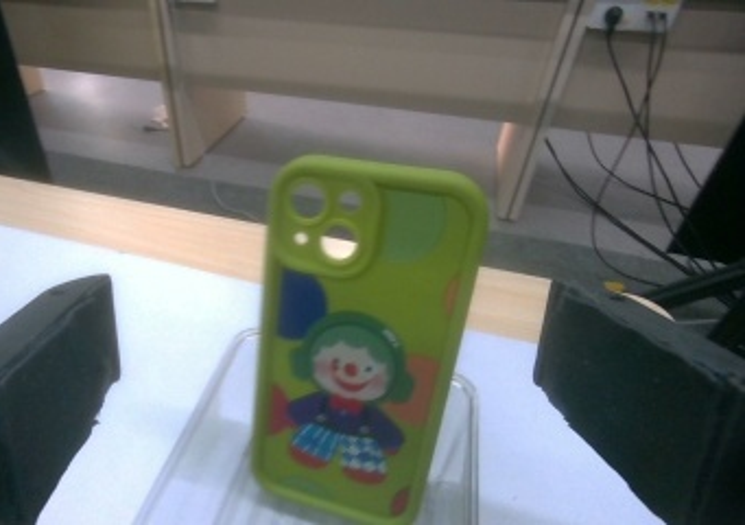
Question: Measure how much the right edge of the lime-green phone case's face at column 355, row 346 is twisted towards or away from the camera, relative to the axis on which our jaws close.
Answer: 16 degrees towards

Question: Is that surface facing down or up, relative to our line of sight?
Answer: down

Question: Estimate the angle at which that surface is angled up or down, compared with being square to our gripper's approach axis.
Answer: 1 degree down

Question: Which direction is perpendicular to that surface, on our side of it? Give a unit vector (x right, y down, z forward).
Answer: (-0.10, 0.30, -0.95)

